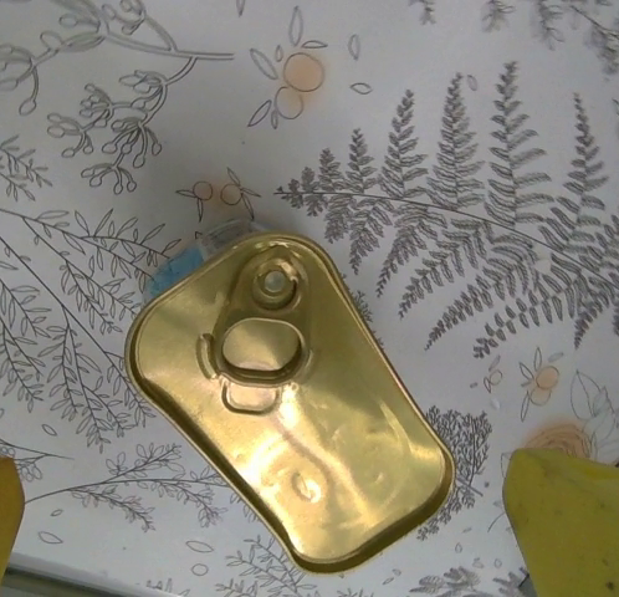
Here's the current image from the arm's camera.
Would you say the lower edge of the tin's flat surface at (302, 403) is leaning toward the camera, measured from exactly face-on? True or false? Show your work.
Normal (right, down, forward): [0.26, 0.28, -0.92]
Result: False
